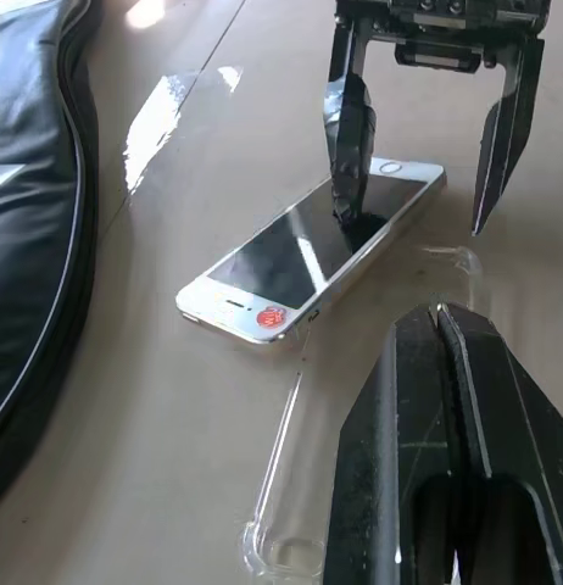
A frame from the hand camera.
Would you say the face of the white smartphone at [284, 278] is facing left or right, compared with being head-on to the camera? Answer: Left
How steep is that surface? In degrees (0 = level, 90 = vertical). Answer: 6 degrees
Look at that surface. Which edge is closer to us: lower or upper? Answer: Lower
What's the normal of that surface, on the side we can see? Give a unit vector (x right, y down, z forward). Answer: (-0.25, -0.72, -0.65)
